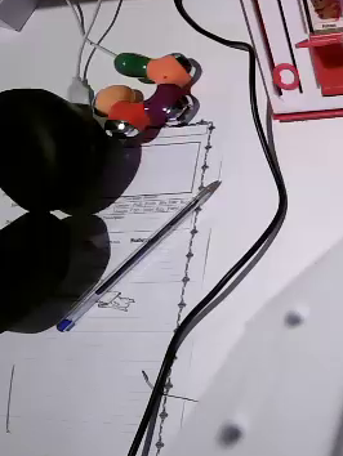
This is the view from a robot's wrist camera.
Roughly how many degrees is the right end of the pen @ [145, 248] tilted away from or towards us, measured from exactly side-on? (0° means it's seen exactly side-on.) Towards by 23°.
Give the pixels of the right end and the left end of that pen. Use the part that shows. [219, 181] and [58, 330]
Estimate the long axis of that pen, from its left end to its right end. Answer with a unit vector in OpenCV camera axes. x=0.66, y=-0.68, z=-0.33
